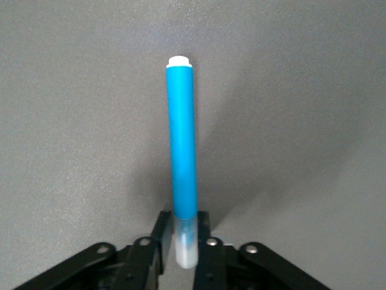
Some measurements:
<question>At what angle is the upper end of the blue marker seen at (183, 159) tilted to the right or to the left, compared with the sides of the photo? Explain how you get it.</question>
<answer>Ends: upper (179, 55); lower (187, 268)
Result: 2 degrees left.</answer>
